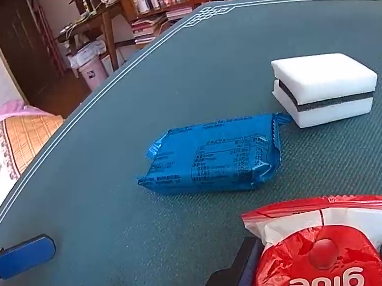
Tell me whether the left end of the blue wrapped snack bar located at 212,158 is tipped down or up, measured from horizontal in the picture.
down

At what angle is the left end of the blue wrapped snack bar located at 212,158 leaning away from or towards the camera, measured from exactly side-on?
25° away

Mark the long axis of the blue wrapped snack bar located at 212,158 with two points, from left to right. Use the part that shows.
136,176 and 289,141

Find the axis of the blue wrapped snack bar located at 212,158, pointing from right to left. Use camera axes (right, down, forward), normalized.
x=-0.87, y=0.21, z=0.45

